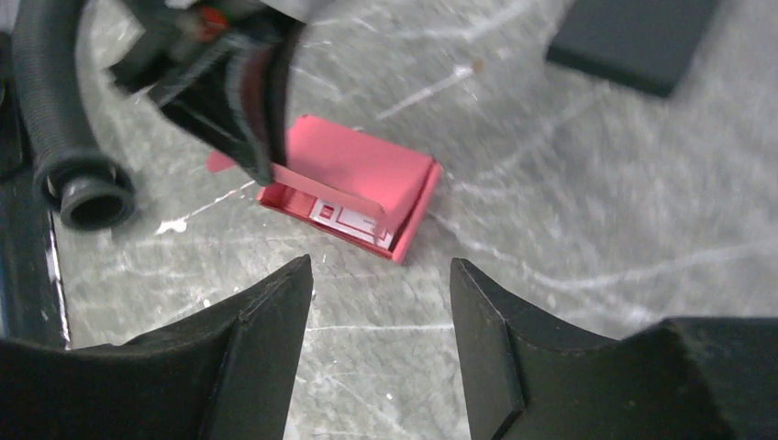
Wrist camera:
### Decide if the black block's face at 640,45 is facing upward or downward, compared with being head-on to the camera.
upward

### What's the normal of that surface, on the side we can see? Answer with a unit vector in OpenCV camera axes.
(-0.22, -0.24, -0.95)

